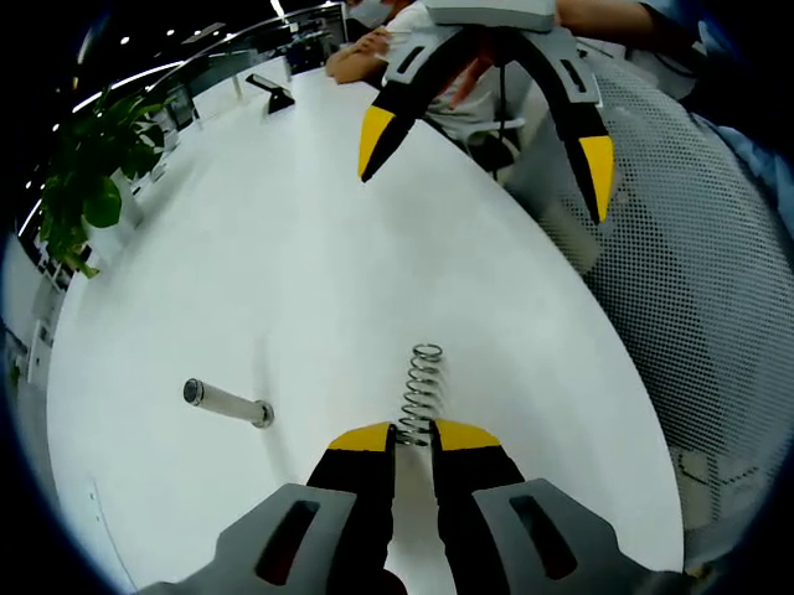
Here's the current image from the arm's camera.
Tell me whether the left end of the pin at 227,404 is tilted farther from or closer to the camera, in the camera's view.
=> Closer
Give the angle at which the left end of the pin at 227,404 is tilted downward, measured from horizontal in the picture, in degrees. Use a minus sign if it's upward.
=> -17
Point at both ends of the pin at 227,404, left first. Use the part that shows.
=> 182,388 and 274,416
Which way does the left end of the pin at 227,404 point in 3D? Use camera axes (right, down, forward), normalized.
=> (-0.10, -0.50, -0.86)
